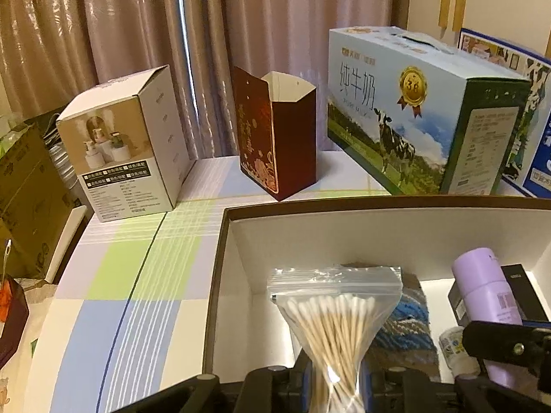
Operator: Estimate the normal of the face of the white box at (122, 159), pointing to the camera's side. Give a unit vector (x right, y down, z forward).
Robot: x=0.03, y=0.63, z=-0.77
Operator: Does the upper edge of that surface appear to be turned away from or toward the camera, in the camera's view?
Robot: toward the camera
